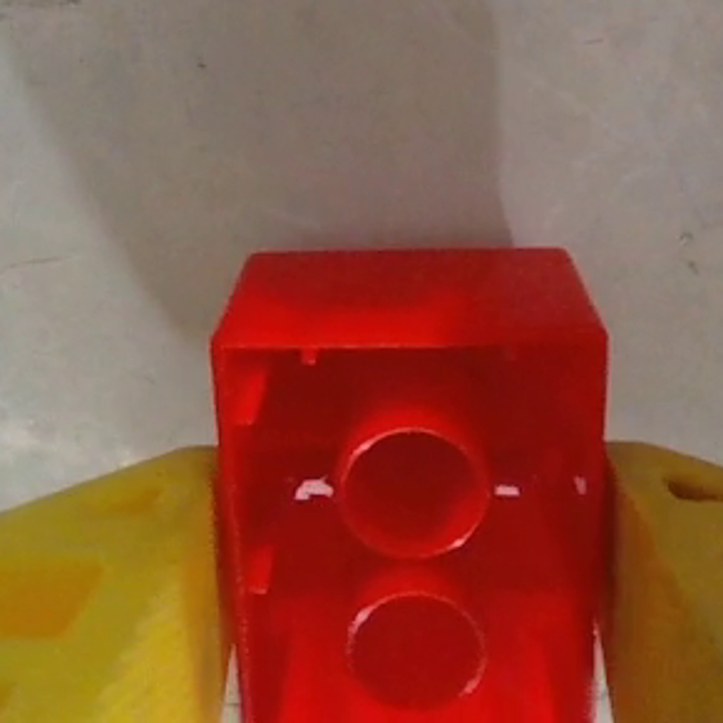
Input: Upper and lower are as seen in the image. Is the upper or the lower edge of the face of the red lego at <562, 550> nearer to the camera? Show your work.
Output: Normal (right, down, forward): x=-0.03, y=0.35, z=-0.94
Result: the upper edge
